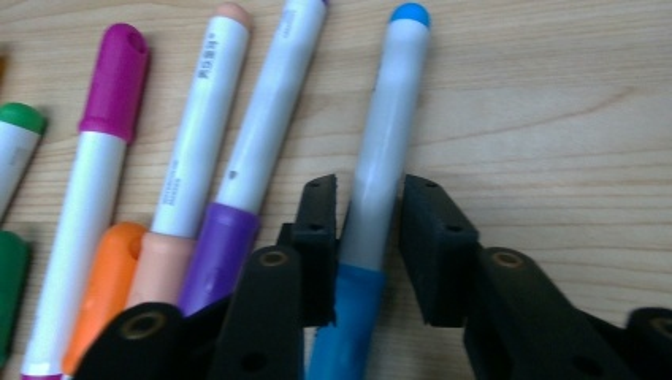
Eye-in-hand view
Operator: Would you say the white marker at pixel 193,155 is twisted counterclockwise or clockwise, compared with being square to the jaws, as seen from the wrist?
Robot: Clockwise.
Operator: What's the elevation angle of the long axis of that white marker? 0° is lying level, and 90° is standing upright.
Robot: 1°.
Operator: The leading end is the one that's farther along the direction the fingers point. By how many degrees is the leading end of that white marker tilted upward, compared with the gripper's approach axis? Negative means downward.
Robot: 60
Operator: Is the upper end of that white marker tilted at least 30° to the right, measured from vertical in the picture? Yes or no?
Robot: No.
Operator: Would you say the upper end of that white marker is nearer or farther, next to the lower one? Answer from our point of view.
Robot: Farther.
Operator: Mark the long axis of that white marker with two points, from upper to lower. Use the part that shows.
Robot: 235,4 and 152,307
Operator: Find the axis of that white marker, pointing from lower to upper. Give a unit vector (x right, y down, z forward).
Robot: x=0.17, y=-0.96, z=0.21
